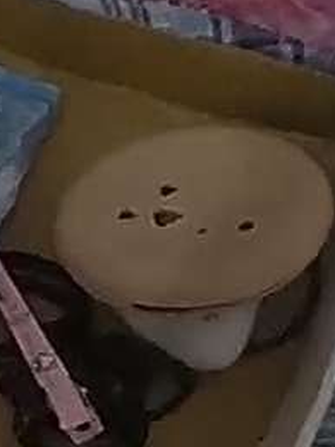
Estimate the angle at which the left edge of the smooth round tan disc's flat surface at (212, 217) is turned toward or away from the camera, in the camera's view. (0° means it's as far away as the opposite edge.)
away by 3 deg
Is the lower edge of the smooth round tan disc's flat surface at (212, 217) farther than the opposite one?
no
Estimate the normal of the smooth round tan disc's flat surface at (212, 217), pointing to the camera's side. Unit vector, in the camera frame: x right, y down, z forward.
x=-0.05, y=-0.65, z=-0.75
